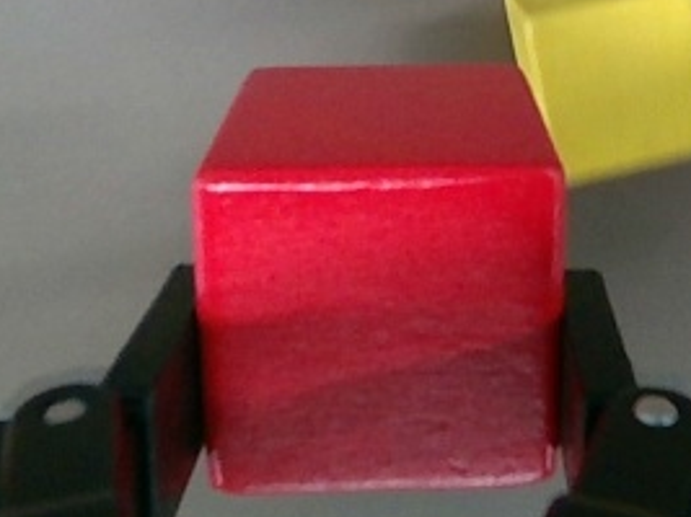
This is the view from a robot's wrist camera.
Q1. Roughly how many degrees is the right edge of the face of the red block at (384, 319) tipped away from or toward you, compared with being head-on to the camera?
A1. toward me by 3 degrees

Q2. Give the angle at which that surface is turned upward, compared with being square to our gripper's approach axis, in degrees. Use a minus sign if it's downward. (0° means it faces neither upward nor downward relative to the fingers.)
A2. -3

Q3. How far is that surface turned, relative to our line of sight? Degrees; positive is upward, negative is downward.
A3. -29

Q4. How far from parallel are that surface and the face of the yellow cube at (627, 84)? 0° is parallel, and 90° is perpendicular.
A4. 5 degrees

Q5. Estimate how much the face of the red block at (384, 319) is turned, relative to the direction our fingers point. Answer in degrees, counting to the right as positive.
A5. 1

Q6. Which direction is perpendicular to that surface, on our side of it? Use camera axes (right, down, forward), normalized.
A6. (-0.09, 0.43, -0.90)

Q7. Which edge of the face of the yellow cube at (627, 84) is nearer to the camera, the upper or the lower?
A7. the upper edge

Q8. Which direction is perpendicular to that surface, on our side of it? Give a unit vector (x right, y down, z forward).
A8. (0.00, 0.42, -0.91)

